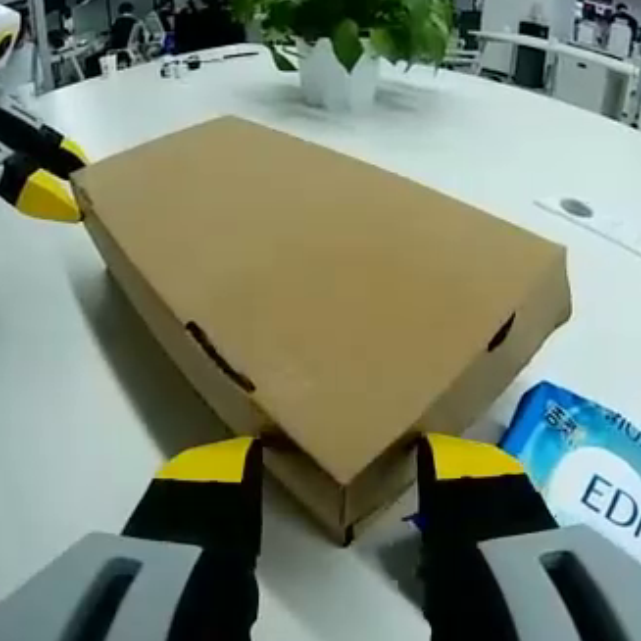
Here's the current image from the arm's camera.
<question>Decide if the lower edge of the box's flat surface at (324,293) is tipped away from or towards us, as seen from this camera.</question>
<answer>Towards us</answer>
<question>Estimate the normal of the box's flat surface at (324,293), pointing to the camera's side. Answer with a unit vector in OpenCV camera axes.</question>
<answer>(-0.04, -0.71, -0.70)</answer>
